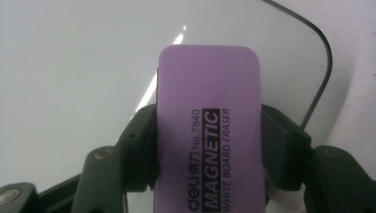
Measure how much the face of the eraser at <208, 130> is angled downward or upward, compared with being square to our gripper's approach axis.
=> 25 deg up
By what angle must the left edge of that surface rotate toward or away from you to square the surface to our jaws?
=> turn it 1 deg away from me
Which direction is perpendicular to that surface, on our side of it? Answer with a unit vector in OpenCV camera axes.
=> [0.02, -0.13, -0.99]
